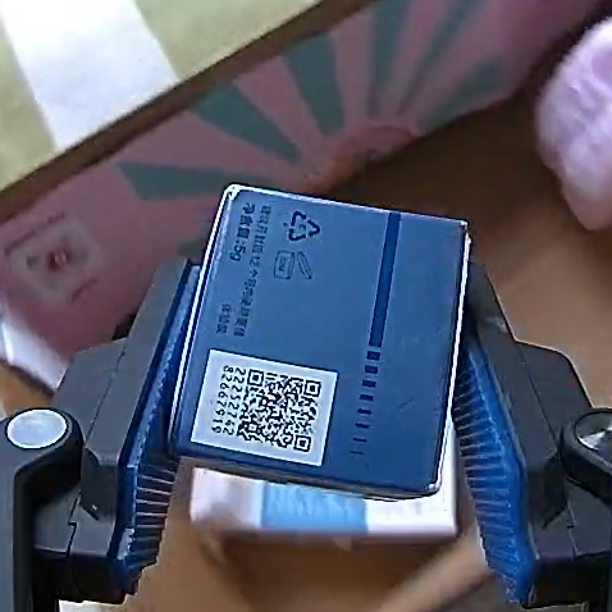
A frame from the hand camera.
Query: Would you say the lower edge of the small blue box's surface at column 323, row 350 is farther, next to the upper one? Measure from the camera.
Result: No.
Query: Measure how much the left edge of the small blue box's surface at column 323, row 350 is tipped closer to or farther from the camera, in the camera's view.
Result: 2 degrees closer.
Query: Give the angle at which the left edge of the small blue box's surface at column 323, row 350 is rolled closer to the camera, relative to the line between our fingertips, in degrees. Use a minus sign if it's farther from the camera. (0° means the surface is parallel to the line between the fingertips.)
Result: 1
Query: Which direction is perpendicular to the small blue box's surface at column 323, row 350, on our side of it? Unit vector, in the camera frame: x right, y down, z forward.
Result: [0.02, -0.25, -0.97]
